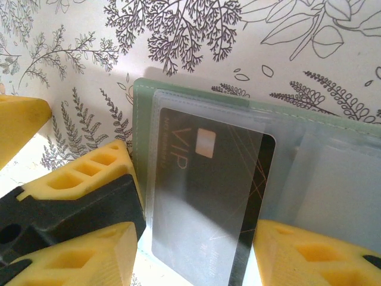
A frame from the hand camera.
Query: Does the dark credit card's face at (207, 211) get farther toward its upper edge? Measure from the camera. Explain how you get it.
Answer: Normal (right, down, forward): x=-0.53, y=0.23, z=-0.81
Result: No.
